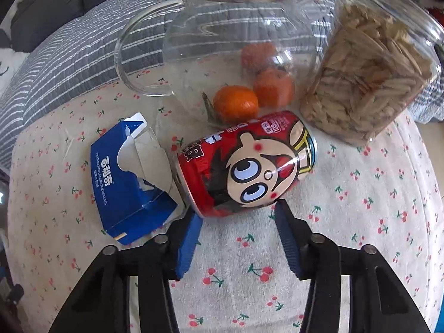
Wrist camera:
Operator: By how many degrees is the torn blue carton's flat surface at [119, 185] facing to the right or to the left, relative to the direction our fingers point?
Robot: left by 7°
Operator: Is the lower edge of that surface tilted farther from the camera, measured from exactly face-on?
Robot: nope
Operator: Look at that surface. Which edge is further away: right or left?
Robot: left
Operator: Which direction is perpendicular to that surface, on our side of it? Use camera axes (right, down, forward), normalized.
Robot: [-0.19, -0.33, -0.92]
